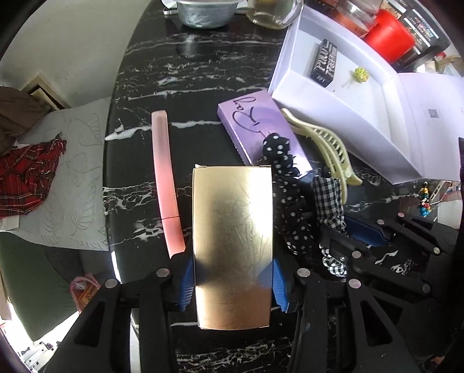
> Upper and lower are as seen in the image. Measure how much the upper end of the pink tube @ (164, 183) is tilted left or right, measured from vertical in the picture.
Left by 7°.
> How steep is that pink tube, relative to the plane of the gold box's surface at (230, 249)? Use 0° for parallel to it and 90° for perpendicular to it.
1°.
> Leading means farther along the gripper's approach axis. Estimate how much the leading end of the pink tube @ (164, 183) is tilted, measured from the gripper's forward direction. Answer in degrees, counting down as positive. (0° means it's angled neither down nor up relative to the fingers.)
-69
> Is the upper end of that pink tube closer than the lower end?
No.
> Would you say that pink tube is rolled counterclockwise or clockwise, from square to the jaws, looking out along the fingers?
Counterclockwise.
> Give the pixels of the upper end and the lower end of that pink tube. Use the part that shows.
(159, 110) and (178, 255)
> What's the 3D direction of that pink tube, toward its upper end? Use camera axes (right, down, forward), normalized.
x=-0.19, y=-0.97, z=0.12
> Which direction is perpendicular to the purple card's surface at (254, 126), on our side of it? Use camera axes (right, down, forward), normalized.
x=0.13, y=-0.11, z=-0.99
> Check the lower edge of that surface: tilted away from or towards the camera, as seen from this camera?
Towards.
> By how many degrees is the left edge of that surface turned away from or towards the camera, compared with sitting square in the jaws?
Towards by 6°.
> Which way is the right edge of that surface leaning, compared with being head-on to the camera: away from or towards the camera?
Away.
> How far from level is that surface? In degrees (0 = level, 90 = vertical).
2°.
